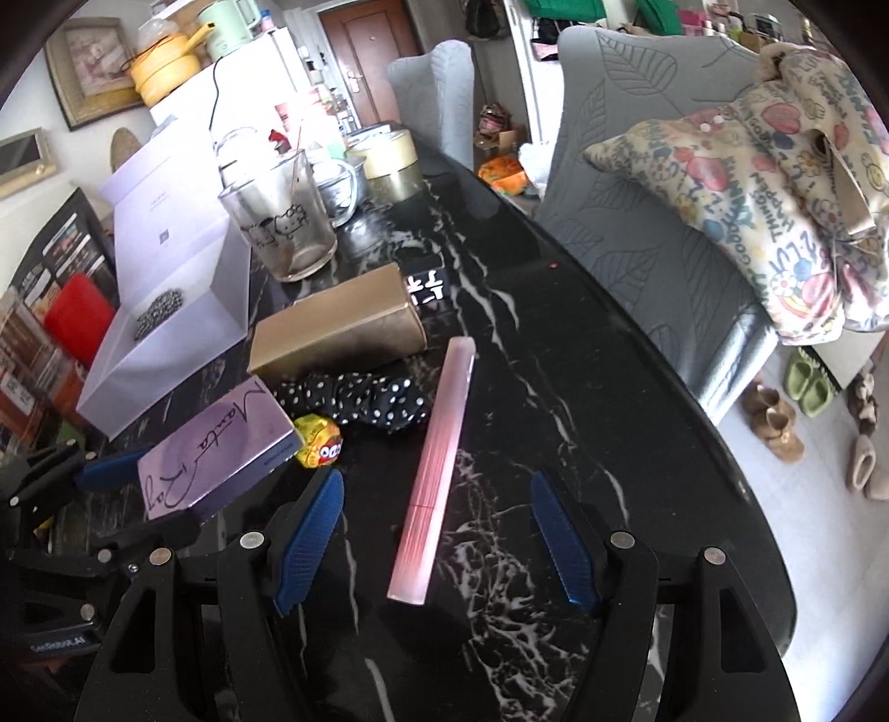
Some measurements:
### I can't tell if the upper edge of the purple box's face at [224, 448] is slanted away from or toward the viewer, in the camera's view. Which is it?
away

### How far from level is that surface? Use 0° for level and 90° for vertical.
12°

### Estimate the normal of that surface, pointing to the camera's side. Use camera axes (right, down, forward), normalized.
[-0.02, -0.69, -0.72]

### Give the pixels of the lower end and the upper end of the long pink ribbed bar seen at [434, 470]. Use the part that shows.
[406, 602] and [462, 335]

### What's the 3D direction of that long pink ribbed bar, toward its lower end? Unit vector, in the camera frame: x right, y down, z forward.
[-0.18, 0.79, -0.59]

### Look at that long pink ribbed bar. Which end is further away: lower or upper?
upper

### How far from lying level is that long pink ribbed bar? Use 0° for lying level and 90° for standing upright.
1°

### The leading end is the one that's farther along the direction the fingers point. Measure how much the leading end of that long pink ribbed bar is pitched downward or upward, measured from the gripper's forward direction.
up by 42°

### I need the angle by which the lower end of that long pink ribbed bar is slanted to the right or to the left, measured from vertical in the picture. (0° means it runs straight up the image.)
left by 12°

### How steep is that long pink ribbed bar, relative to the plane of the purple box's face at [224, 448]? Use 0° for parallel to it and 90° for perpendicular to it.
7°

